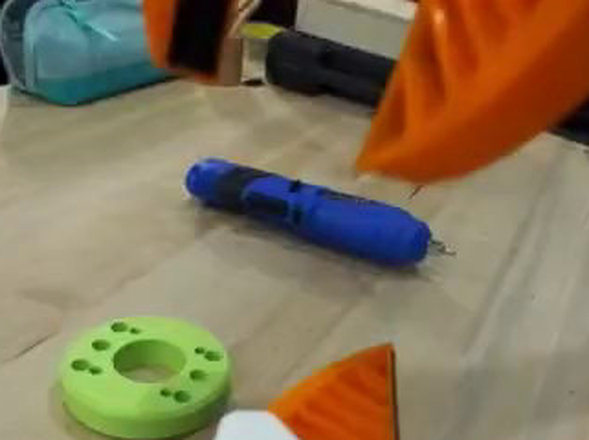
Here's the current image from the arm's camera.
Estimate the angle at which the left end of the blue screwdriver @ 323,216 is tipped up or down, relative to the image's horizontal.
up by 18°
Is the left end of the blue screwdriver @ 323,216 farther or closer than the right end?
farther
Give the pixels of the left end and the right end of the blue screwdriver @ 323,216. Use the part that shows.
187,172 and 450,256
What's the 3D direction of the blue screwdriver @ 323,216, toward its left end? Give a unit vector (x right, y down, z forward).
[-0.91, -0.28, 0.31]
